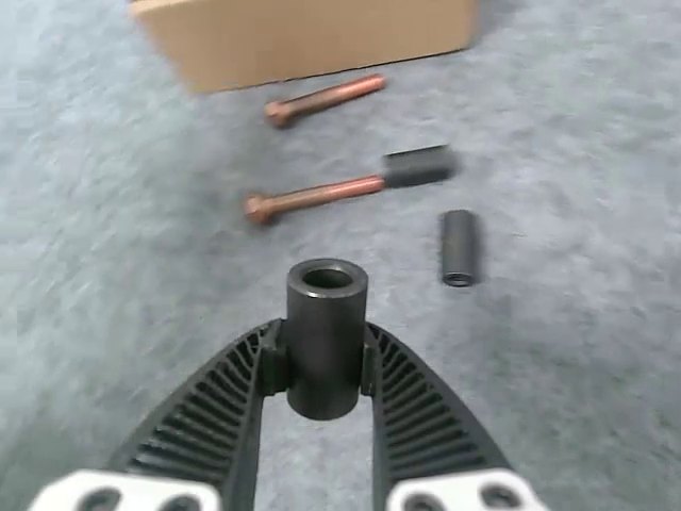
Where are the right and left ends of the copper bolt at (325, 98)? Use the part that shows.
(385, 79) and (266, 118)

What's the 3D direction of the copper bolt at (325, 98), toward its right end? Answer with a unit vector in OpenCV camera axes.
x=0.94, y=-0.34, z=0.07

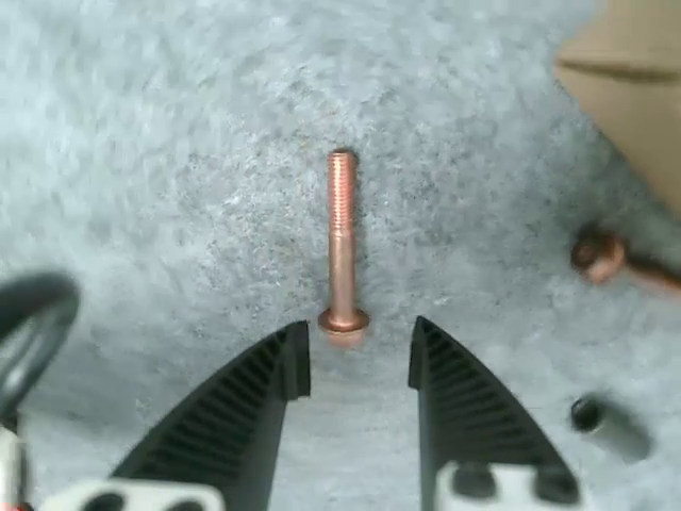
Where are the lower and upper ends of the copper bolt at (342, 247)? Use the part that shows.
(343, 345) and (341, 148)

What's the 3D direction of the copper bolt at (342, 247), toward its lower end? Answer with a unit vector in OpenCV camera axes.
x=0.01, y=0.92, z=0.39

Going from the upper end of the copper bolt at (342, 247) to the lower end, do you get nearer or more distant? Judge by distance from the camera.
more distant

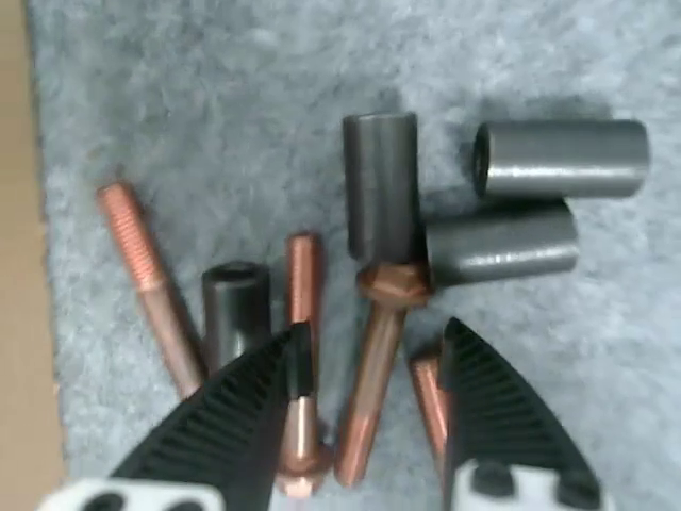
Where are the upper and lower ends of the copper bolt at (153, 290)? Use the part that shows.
(110, 183) and (194, 393)

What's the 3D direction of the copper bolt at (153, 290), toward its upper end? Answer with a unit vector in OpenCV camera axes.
x=-0.33, y=-0.94, z=-0.11

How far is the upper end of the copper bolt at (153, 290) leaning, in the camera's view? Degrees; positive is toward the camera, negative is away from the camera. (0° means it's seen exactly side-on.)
3

